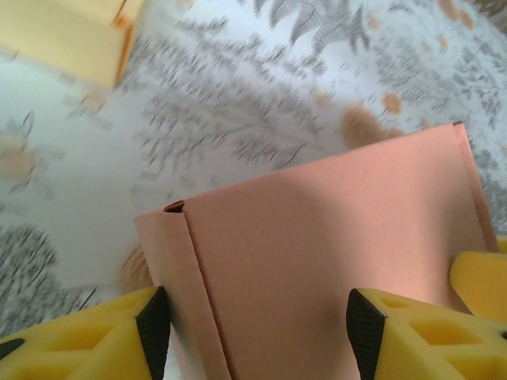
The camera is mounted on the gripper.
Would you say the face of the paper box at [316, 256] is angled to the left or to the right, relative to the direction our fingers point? right
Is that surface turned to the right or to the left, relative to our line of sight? right
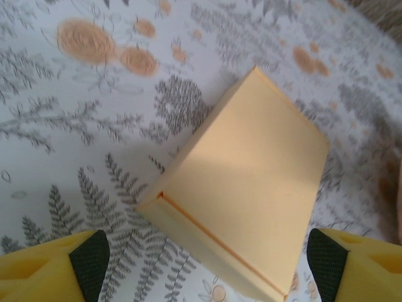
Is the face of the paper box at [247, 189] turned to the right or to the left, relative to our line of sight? right
